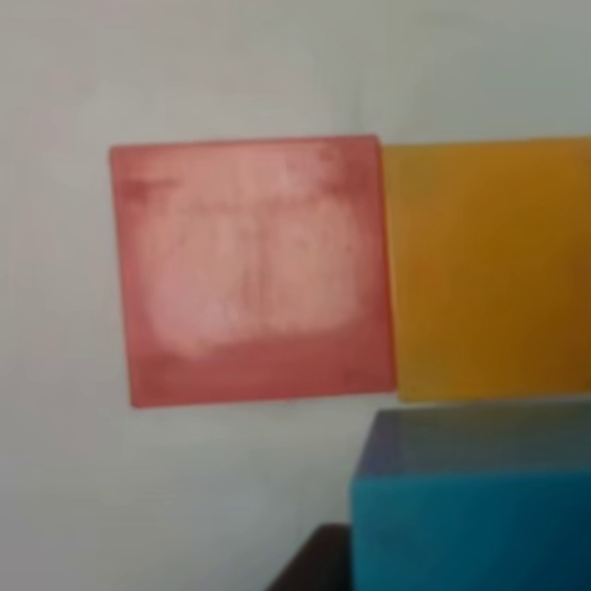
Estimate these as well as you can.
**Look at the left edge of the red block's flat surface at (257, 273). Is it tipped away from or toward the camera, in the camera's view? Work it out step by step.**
Normal (right, down, forward): (-0.15, -0.01, -0.99)
Result: Away from the camera

